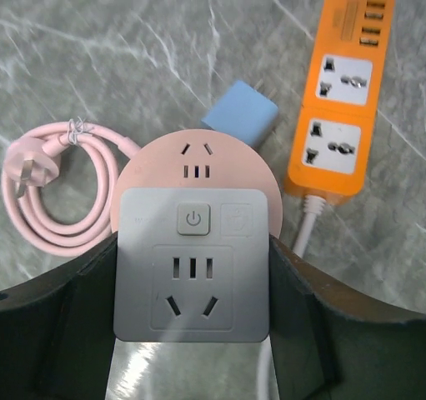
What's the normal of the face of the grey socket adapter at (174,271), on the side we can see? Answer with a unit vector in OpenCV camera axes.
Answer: [0.04, -0.23, -0.97]
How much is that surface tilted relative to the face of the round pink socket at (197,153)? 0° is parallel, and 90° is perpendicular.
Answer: 9 deg
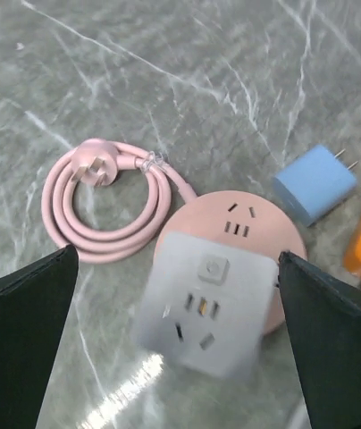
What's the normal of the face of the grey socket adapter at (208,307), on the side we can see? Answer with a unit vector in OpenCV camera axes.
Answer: [-0.17, -0.31, -0.93]
